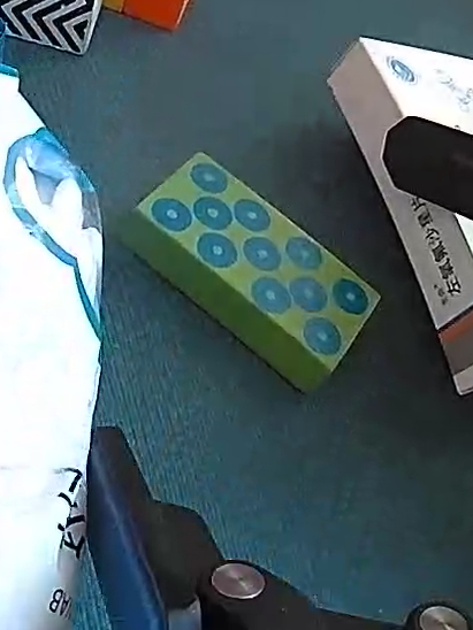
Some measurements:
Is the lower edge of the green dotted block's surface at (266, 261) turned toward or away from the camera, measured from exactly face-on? toward
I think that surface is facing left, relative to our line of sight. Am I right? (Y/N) N
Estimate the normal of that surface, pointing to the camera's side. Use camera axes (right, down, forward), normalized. x=0.35, y=-0.50, z=-0.79
